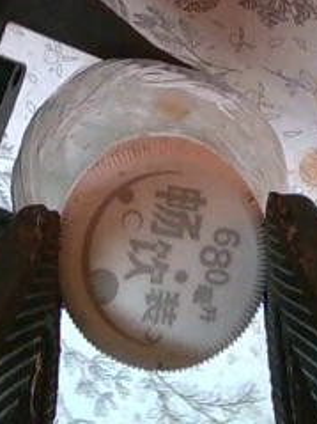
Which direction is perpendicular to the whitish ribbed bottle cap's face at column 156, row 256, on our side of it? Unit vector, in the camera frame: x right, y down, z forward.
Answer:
[0.04, 0.16, -0.99]
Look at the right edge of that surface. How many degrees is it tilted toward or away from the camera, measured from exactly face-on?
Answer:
2° away
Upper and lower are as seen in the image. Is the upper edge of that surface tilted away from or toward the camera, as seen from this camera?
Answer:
Toward
